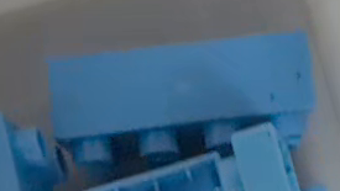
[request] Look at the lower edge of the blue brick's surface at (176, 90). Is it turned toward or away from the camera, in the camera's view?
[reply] Toward.
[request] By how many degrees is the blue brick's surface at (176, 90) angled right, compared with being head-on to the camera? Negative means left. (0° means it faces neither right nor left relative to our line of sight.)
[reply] -4
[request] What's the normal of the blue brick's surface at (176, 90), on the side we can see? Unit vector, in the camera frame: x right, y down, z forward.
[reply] x=-0.07, y=-0.26, z=-0.96
